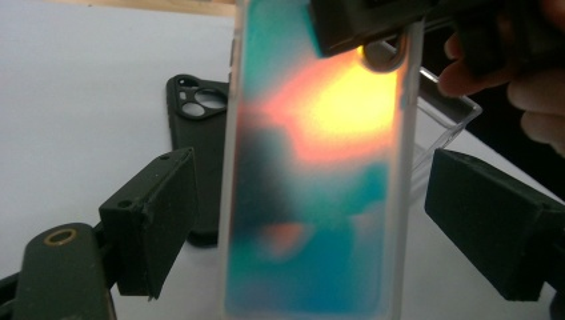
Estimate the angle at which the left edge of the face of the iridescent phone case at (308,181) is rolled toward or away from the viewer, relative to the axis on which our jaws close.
7° toward
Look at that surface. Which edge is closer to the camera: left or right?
left
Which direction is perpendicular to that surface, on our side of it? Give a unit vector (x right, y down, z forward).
(0.12, 0.00, -0.99)
